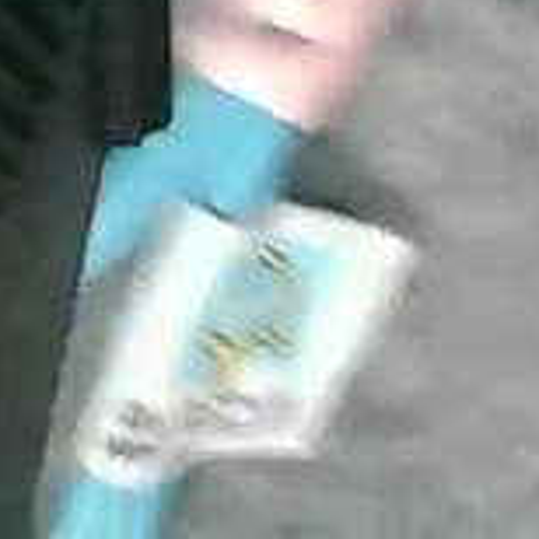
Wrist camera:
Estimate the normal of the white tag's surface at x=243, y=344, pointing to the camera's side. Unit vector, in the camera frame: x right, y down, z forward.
x=-0.05, y=0.60, z=-0.80

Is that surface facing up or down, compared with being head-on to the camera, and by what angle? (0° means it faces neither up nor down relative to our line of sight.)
39° down

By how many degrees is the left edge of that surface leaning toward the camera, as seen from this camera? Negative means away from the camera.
-4

